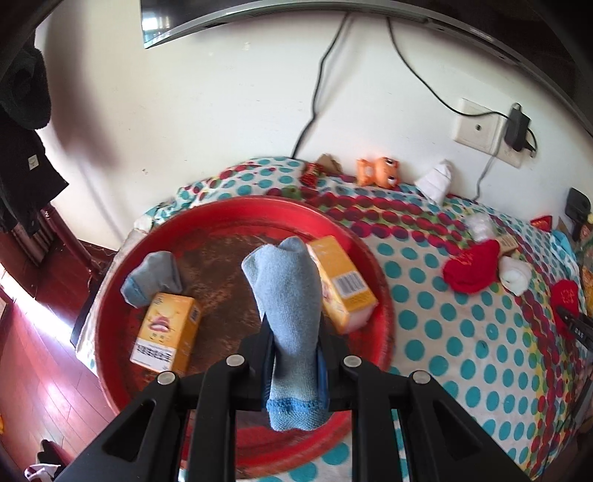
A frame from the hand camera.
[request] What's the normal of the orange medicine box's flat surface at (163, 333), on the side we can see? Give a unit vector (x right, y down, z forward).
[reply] (-0.03, -0.70, -0.71)
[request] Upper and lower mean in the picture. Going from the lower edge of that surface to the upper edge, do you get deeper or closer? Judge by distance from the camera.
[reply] Deeper.
